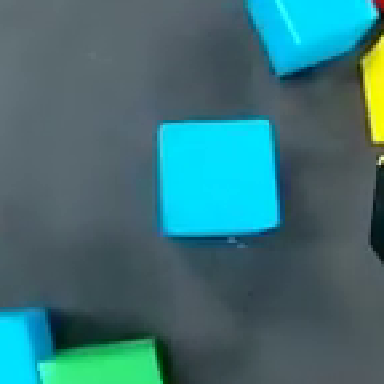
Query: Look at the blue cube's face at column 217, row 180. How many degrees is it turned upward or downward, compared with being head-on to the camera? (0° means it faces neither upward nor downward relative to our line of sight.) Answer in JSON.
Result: {"direction": "up", "degrees": 8}
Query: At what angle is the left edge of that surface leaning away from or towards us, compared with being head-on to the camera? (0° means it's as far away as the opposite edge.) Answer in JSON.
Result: {"direction": "towards", "degrees": 4}
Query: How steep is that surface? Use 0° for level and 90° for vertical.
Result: 2 degrees
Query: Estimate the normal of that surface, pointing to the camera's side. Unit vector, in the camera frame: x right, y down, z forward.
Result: x=0.03, y=-0.11, z=-0.99
